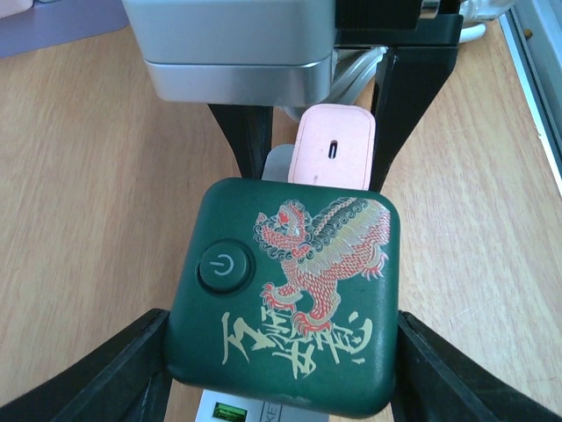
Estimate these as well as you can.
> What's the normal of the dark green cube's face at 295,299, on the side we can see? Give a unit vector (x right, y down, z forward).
(-0.08, -0.36, -0.93)
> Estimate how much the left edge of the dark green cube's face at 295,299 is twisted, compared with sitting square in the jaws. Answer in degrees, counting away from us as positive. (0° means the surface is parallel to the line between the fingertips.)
5
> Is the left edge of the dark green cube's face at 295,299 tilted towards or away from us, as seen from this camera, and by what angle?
away from us by 3 degrees
